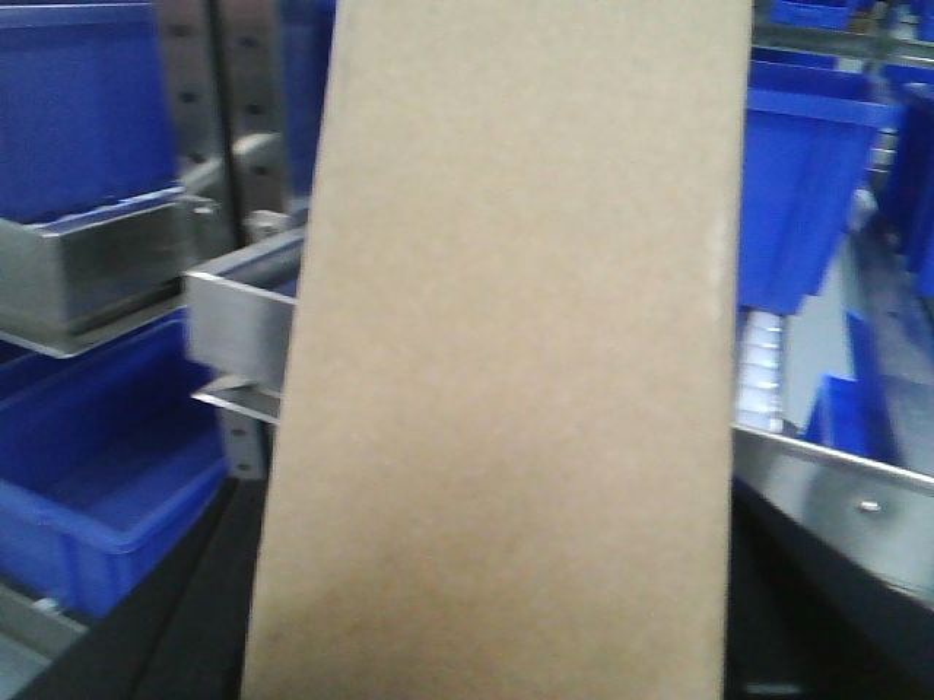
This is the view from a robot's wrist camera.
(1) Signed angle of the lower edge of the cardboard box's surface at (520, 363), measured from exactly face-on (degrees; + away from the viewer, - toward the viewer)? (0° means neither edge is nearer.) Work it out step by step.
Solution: Normal (right, down, forward): [-0.05, -0.10, -0.99]
Result: -4
